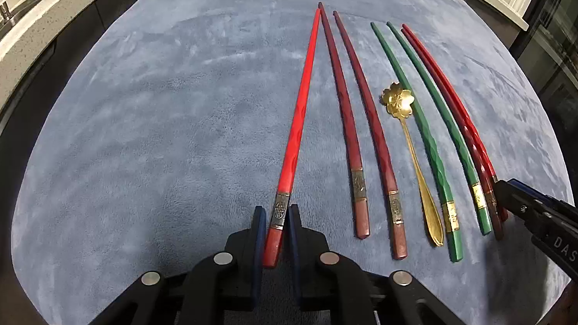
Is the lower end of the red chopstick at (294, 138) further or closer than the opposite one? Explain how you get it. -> Ends: lower (267, 267); upper (318, 8)
Axis, upper to lower (right, down, forward): [-0.18, 0.88, -0.45]
Result: closer
